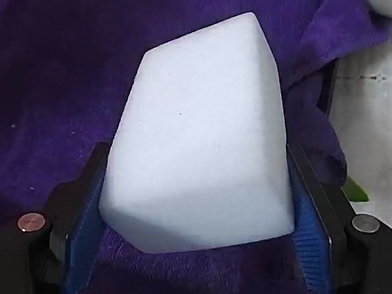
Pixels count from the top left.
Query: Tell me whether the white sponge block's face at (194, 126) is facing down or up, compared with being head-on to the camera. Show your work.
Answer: Normal (right, down, forward): x=-0.33, y=-0.61, z=-0.72
Result: up
